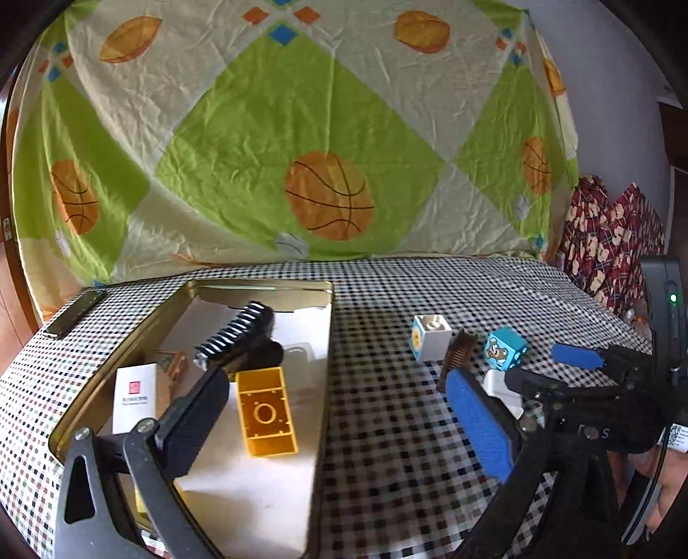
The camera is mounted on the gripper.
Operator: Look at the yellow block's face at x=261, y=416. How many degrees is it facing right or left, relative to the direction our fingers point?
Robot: Right by 14 degrees.
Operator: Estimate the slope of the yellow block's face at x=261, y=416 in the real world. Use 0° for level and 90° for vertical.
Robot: 40 degrees.
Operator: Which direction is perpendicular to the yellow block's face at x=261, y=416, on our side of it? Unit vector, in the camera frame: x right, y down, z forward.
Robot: (0.23, -0.44, -0.87)
